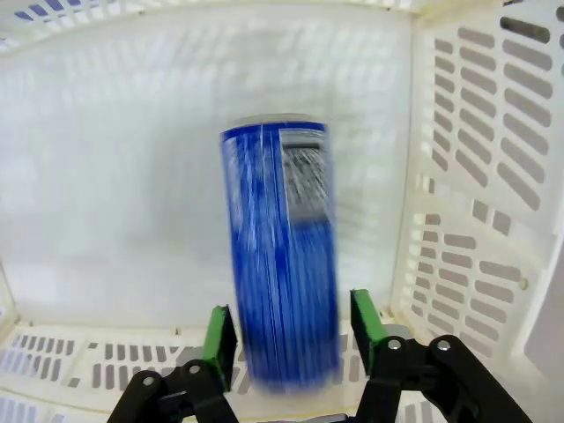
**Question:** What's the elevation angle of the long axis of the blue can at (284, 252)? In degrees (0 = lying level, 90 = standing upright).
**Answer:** 17 degrees

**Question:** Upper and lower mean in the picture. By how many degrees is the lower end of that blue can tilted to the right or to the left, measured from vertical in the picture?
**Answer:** right by 4 degrees

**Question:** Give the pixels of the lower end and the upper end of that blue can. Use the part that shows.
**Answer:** (293, 389) and (276, 116)

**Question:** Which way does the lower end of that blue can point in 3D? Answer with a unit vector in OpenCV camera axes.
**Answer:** x=0.06, y=1.00, z=0.03

